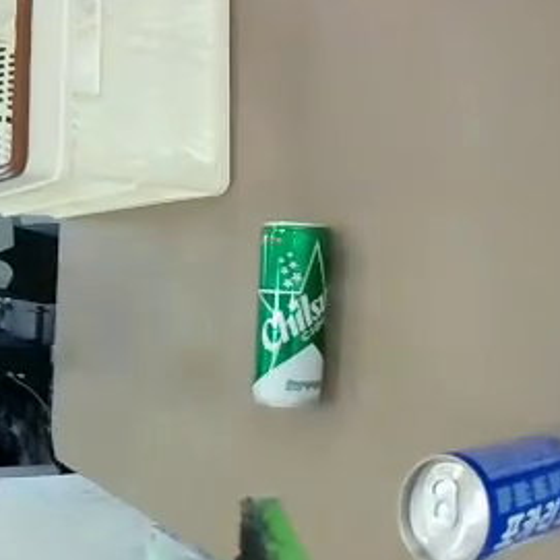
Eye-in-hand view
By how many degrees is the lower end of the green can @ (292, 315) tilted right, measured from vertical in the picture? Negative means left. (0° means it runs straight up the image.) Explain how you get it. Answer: Ends: lower (286, 407); upper (296, 222)
Result: -3
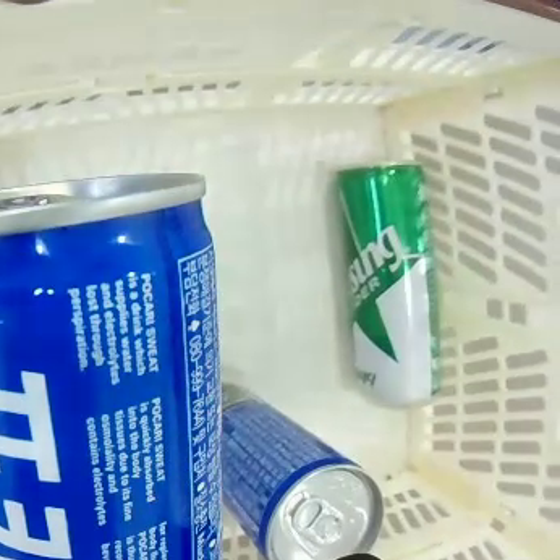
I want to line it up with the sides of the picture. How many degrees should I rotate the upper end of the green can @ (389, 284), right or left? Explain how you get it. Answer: Ends: upper (374, 165); lower (394, 405)
Result: Turn it right by 5 deg.
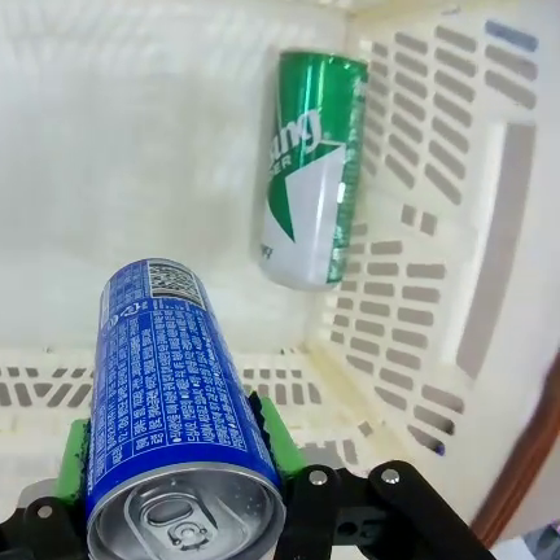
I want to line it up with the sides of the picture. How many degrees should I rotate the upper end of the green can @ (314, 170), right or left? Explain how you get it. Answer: Ends: upper (321, 51); lower (301, 290)
Result: Turn it left by 5 deg.
